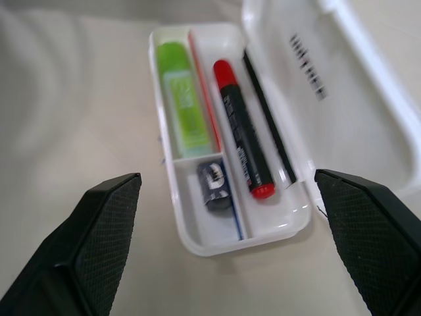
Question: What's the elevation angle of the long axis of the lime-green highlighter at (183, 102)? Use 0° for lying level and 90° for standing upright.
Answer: 2°

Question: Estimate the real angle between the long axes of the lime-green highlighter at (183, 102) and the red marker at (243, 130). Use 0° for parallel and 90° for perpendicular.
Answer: 4°

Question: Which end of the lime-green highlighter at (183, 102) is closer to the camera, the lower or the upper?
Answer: lower

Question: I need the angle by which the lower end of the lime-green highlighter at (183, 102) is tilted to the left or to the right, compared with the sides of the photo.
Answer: right by 15°

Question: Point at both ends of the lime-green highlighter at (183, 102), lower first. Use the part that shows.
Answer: (198, 157) and (167, 42)

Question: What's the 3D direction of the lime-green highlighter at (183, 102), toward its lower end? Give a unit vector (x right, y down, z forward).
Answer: [0.26, 0.90, -0.35]

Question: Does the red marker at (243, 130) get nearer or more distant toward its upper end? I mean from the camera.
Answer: more distant

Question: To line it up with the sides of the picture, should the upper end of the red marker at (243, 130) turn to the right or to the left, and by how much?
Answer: turn it right by 18°

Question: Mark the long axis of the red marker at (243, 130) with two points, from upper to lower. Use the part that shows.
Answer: (220, 60) and (265, 198)

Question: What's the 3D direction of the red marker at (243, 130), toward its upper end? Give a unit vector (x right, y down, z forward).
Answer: [-0.23, -0.89, 0.41]

